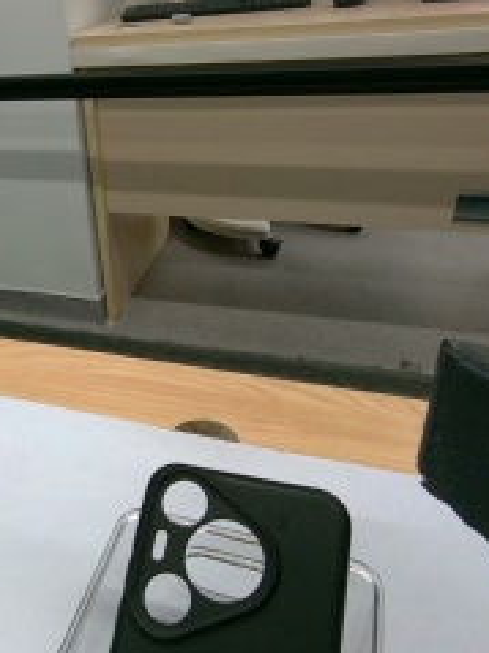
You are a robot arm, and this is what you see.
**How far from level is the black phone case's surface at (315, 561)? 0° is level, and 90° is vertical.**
31 degrees.

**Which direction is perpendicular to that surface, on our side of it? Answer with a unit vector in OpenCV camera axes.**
(-0.03, -0.47, -0.88)

